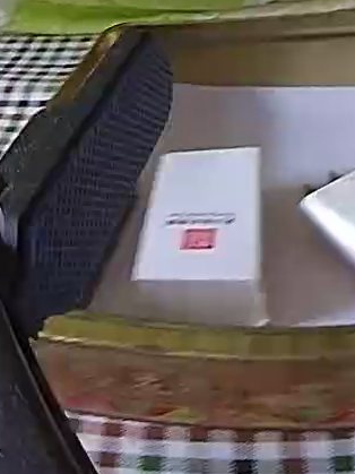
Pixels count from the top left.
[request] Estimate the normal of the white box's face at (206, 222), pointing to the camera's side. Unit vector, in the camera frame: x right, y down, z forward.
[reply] [-0.17, -0.76, -0.63]
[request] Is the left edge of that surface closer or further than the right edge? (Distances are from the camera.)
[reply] Further
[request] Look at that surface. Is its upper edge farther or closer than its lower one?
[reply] Farther
